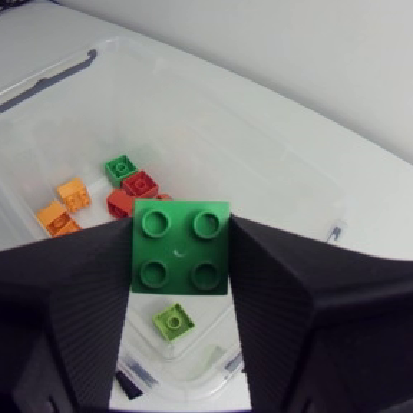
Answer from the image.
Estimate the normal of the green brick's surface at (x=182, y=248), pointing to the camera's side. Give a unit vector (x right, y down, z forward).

(0.07, 0.05, -1.00)

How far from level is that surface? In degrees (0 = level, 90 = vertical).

33 degrees

